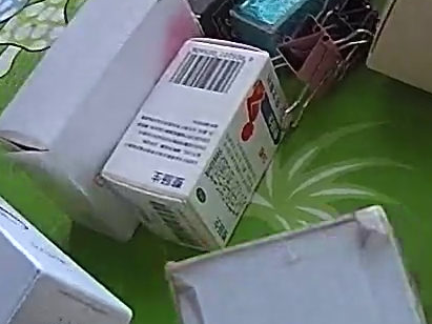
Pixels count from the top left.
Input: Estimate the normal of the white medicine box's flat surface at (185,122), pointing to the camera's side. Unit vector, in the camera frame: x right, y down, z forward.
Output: x=-0.32, y=-0.55, z=-0.77
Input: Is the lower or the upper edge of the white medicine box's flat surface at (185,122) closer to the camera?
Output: The lower edge.
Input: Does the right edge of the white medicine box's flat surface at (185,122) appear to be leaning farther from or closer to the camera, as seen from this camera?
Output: Closer to the camera.
